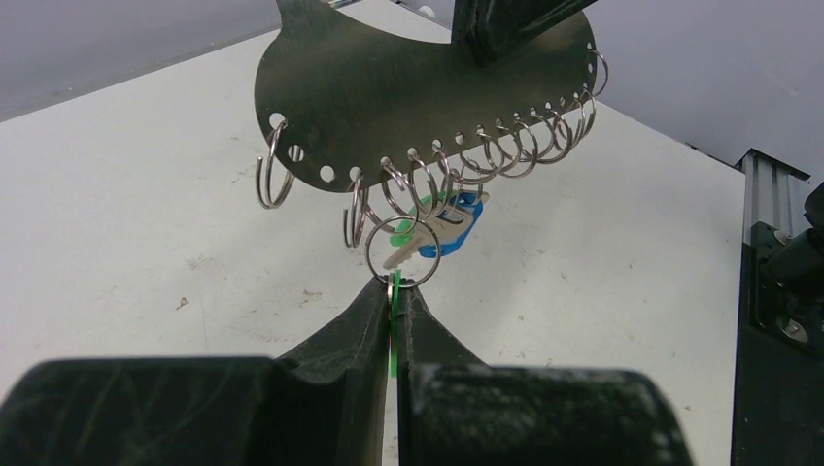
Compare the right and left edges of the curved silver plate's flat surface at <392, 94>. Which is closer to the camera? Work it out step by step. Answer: Normal (right, down, forward): [0.58, 0.14, -0.80]
Result: Left.
